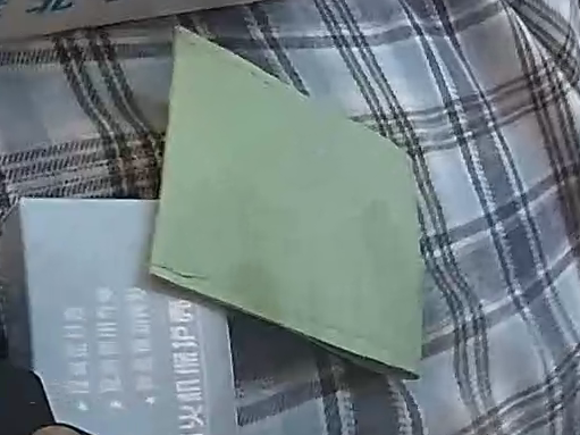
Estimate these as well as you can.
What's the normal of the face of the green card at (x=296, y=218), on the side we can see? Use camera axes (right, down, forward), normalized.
(0.66, -0.34, -0.67)
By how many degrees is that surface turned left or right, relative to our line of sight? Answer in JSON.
{"direction": "right", "degrees": 45}
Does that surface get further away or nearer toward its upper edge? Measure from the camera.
further away
